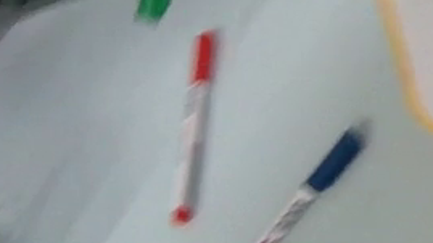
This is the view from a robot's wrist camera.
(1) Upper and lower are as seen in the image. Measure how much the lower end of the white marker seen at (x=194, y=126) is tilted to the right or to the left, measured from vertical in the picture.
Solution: Left by 7 degrees.
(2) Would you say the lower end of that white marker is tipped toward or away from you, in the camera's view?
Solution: Toward.
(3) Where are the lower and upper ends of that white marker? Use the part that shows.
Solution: (x=183, y=224) and (x=205, y=30)
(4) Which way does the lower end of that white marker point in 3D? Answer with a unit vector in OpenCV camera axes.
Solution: [-0.08, 0.88, -0.48]
